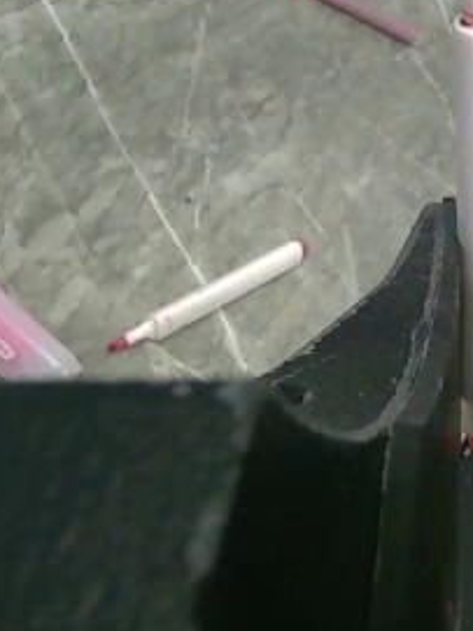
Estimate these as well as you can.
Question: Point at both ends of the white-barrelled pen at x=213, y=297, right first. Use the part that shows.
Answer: x=308, y=247 and x=110, y=350

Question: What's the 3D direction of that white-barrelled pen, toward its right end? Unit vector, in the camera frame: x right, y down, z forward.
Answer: (0.72, -0.40, 0.57)

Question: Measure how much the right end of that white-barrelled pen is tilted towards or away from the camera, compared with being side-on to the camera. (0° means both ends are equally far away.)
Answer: 35 degrees away from the camera

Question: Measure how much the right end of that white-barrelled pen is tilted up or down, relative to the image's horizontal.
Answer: 28 degrees up

